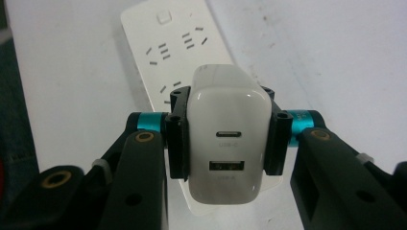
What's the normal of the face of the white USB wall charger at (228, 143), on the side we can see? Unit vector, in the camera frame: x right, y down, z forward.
(-0.03, 0.32, -0.95)
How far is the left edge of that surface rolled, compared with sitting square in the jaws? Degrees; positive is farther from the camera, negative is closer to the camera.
2
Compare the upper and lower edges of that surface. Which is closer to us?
the upper edge
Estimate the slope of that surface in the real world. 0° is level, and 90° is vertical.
27 degrees
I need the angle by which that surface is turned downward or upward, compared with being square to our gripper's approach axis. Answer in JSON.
{"direction": "down", "degrees": 2}
